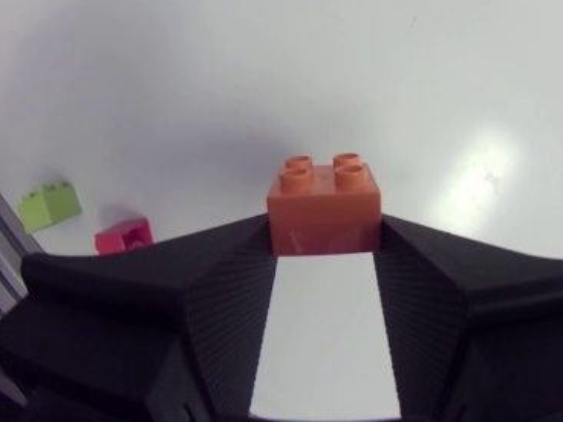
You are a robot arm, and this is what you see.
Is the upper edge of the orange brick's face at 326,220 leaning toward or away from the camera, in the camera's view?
Toward the camera

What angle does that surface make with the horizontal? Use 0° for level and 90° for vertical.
8 degrees

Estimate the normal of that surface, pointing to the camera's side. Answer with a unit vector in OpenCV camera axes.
[-0.11, 0.38, -0.92]

